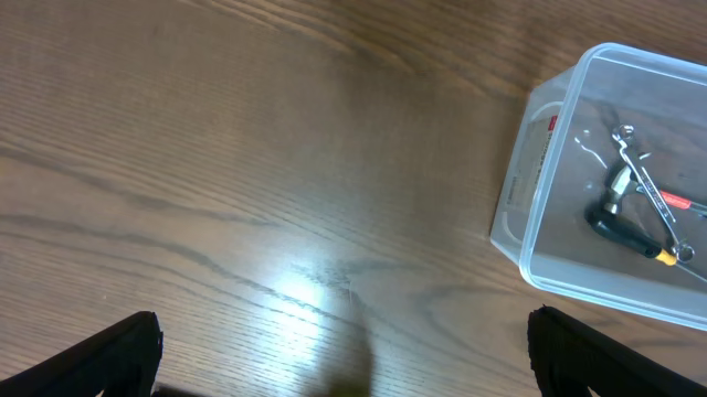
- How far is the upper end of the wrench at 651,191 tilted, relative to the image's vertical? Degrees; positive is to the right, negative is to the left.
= -31
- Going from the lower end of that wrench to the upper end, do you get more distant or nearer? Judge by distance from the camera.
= nearer
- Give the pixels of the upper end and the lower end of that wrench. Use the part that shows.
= 614,128 and 693,260
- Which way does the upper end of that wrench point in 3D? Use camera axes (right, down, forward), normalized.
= (-0.57, -0.82, -0.08)
